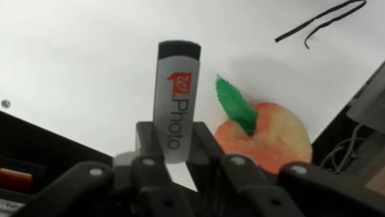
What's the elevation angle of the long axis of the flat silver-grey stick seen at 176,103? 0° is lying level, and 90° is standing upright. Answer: 11 degrees
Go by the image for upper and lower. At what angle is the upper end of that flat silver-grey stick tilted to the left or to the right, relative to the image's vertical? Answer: to the right by 3 degrees
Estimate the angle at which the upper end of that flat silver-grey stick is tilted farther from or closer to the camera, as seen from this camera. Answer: closer to the camera by 10 degrees
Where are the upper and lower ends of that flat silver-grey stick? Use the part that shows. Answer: 179,40 and 173,163
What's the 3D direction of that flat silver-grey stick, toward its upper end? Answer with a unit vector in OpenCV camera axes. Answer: x=0.05, y=-0.98, z=-0.19
